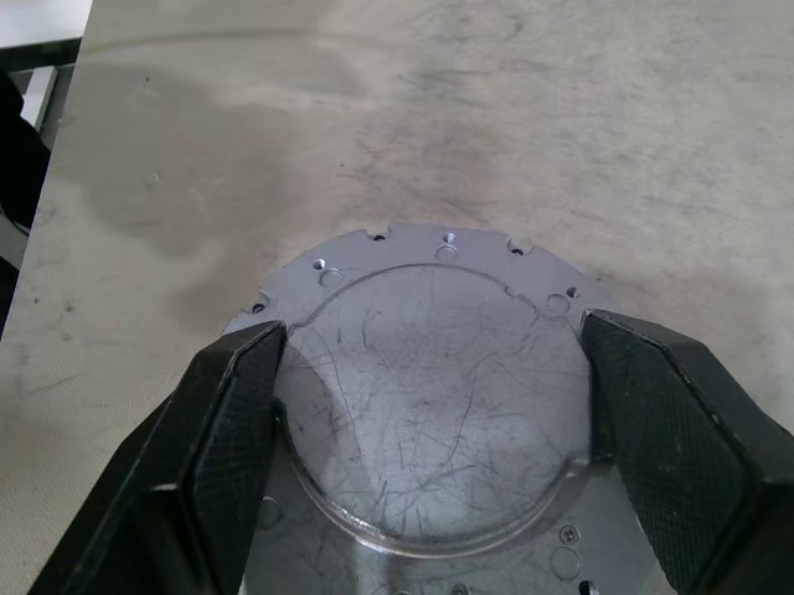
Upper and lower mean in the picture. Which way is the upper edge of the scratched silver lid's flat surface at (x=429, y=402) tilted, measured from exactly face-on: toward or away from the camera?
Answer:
Away.
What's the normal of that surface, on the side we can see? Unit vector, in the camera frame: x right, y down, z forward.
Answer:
(-0.03, -0.52, -0.85)
